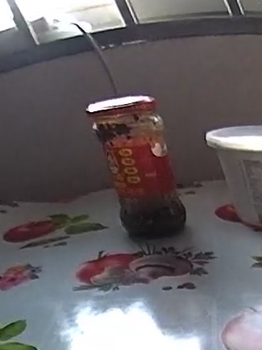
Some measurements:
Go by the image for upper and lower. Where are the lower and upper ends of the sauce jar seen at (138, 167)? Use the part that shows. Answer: (157, 238) and (115, 97)
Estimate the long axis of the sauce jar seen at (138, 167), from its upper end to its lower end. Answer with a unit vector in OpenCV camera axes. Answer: x=0.21, y=0.95, z=0.24
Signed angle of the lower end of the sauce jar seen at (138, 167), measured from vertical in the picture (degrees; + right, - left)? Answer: 16
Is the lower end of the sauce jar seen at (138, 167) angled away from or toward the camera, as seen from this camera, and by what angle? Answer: away by 14°
